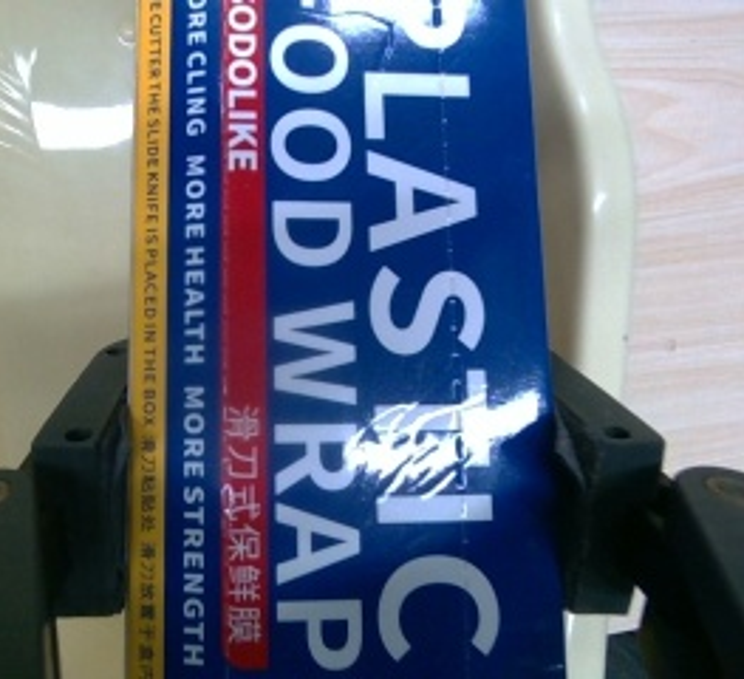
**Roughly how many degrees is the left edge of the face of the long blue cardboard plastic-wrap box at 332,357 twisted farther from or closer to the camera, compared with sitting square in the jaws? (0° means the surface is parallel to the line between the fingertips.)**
2 degrees closer.

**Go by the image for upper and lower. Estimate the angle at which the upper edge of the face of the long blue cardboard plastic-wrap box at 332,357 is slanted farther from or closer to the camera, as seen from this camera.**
2 degrees farther.

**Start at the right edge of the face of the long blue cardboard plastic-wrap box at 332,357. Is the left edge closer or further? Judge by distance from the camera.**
Closer.

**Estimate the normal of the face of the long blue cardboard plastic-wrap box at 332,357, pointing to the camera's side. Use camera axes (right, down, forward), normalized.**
[0.21, -0.06, -0.98]

